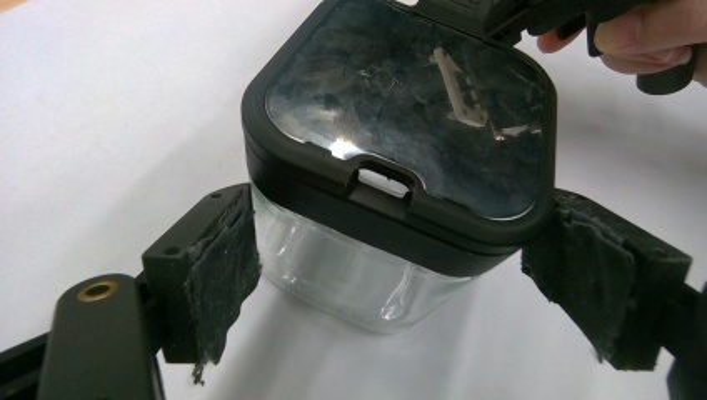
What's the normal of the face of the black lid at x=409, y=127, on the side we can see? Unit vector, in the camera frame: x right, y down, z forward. [0.17, -0.53, -0.83]
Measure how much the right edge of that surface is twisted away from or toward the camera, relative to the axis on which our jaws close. Away by 10°
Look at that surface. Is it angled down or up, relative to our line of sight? Up
